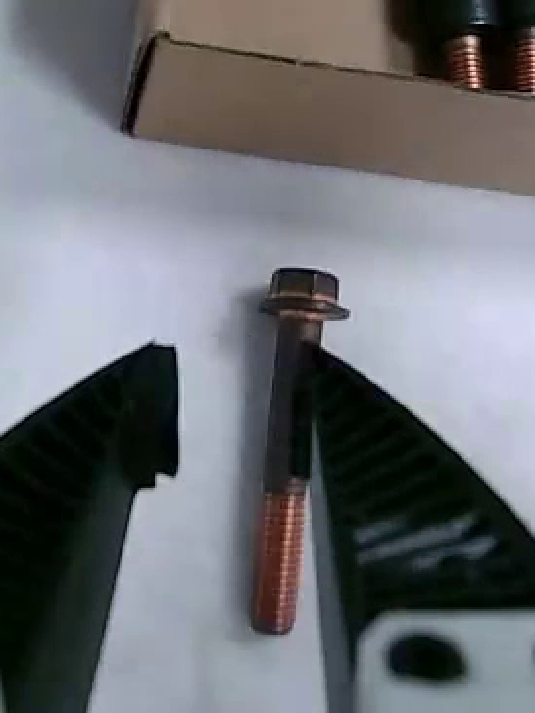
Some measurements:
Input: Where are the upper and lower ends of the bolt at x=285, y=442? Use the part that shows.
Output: x=297, y=268 and x=273, y=634
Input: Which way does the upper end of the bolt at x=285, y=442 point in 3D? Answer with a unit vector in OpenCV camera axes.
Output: x=0.08, y=-0.99, z=0.12
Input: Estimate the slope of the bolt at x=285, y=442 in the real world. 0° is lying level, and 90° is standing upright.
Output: 3 deg.
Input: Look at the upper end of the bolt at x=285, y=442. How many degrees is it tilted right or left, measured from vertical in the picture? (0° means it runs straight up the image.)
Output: Right by 4 deg.
